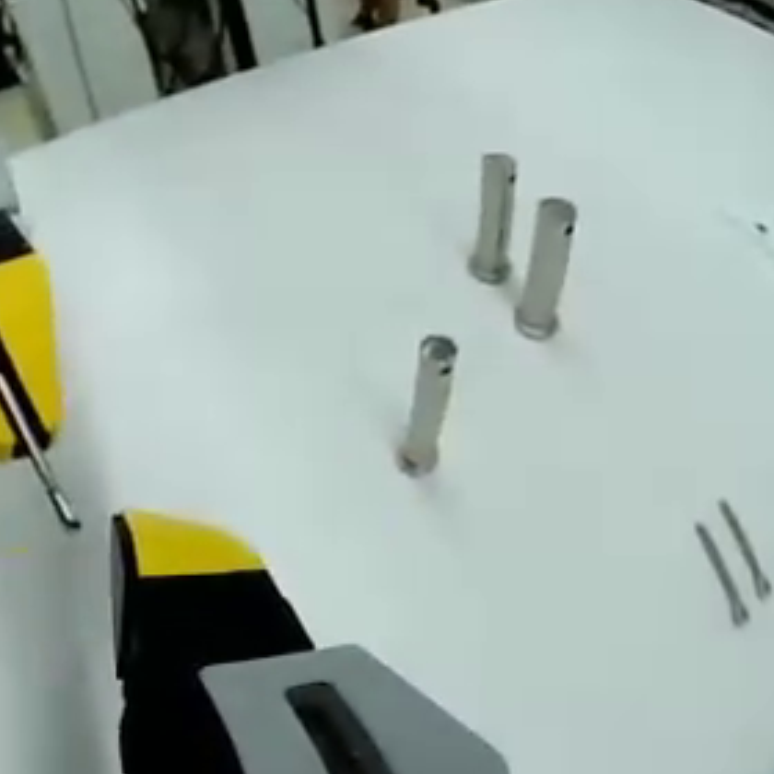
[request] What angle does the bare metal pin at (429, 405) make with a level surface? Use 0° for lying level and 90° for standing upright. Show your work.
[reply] Ends: lower (414, 474); upper (440, 335)
Axis, upper to lower (right, down, forward): [-0.05, 0.66, 0.75]
Up: [0.06, -0.65, -0.76]
Result: 89°.
